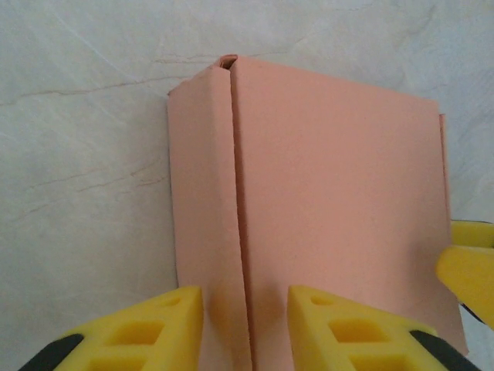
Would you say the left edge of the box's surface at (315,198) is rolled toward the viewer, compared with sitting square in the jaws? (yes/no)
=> Yes
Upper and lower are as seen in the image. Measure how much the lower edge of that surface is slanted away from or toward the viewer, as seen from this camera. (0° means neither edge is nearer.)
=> 0 deg
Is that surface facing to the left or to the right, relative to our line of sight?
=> Right
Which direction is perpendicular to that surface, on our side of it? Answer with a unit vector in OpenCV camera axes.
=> x=0.59, y=-0.03, z=-0.81
